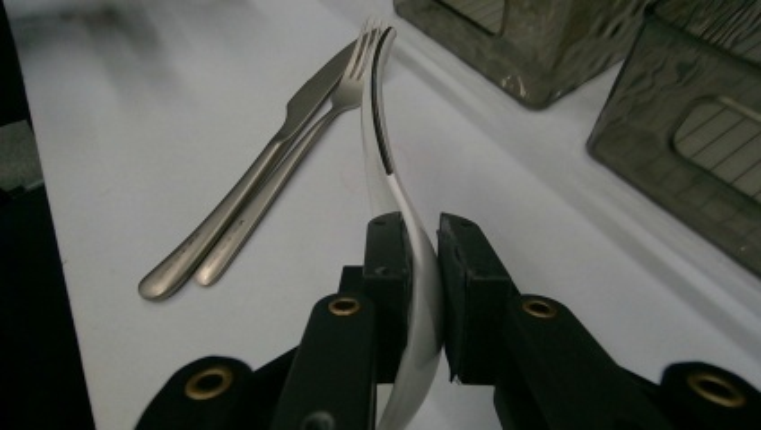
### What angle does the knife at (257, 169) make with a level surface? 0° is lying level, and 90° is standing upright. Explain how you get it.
Ends: lower (154, 304); upper (353, 43)
Axis, upper to lower (right, down, forward): [-0.44, 0.79, -0.43]
Up: [-0.11, -0.52, -0.85]
Result: 0 deg

